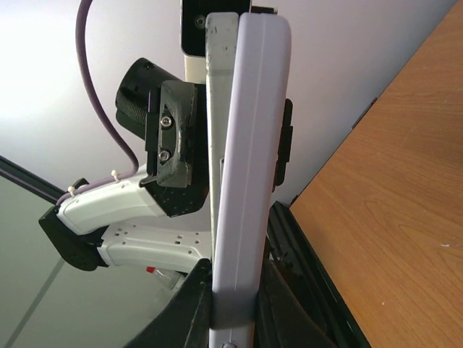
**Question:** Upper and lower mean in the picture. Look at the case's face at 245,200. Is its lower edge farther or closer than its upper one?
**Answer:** Farther.

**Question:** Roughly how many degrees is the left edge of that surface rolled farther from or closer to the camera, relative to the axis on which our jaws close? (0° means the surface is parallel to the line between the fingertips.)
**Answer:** 5° closer.

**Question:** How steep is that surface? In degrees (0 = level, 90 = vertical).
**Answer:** 86°.

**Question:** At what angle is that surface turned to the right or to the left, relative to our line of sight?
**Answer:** 6° right.

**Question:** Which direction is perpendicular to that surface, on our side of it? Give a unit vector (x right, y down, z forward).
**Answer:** x=0.06, y=0.16, z=-0.98

